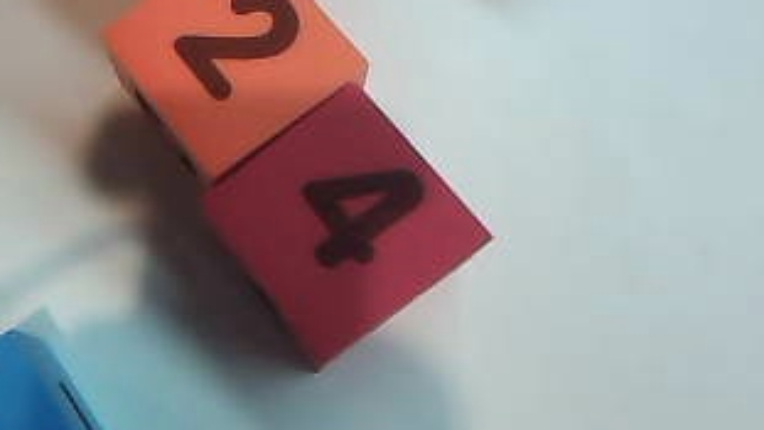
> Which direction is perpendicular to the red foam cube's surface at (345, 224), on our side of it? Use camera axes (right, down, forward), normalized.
[0.10, -0.17, -0.98]
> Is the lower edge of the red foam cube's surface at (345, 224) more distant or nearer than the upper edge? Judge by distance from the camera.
Nearer
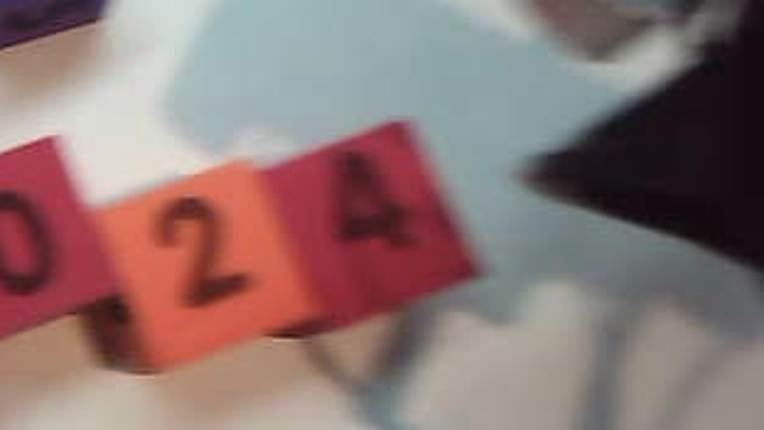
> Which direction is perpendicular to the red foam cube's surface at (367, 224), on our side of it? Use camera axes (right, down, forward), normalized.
[0.34, -0.19, -0.92]
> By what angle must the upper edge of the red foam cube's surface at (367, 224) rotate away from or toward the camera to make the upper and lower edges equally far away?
Turn it toward the camera by 11°
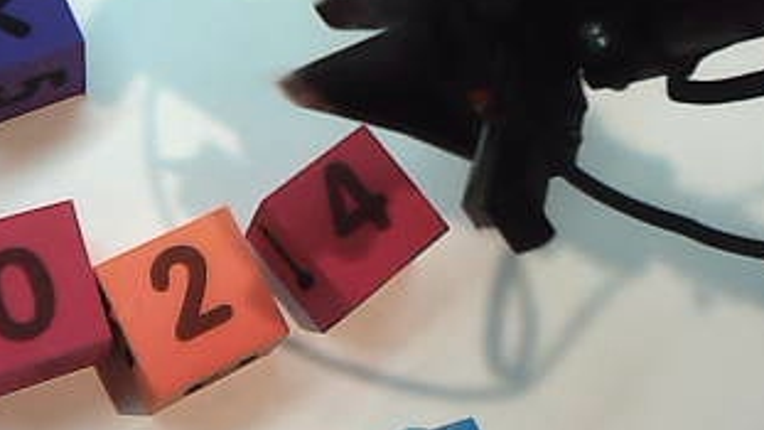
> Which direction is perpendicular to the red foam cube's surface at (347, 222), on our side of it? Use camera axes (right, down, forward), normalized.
[0.23, -0.24, -0.94]
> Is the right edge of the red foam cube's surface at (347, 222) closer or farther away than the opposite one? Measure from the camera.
Farther away
